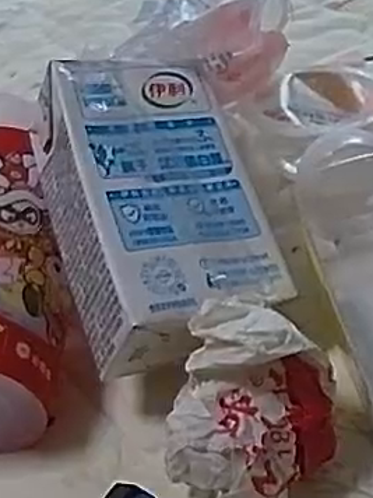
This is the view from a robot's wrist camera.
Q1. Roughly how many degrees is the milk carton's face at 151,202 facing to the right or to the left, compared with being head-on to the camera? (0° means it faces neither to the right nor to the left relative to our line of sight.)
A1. 21 degrees right

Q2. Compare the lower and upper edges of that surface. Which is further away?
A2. Upper

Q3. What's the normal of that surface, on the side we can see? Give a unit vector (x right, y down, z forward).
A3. [0.33, -0.53, -0.78]

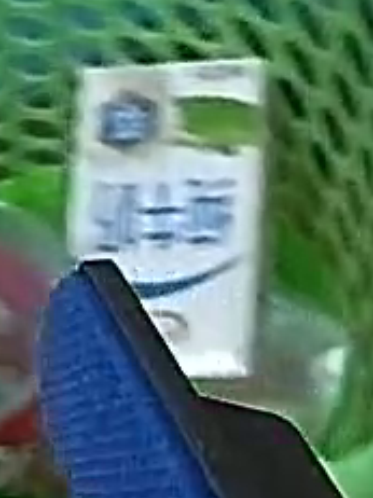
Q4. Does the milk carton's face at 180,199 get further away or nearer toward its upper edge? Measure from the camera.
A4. Further away

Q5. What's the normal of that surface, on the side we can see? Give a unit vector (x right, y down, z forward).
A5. [-0.13, -0.28, -0.95]

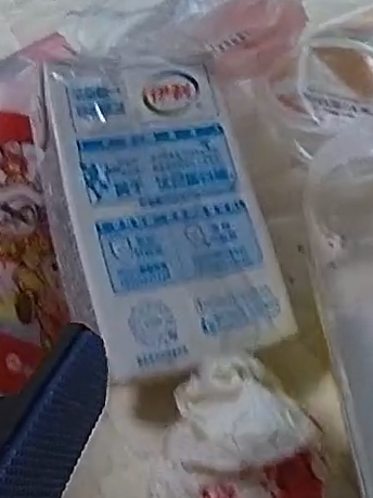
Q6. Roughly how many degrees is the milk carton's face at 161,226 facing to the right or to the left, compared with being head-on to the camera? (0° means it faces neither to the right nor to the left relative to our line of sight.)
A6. 17 degrees right

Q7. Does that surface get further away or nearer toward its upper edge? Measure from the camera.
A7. Further away

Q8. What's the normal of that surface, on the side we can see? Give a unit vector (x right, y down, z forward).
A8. [0.30, -0.29, -0.91]

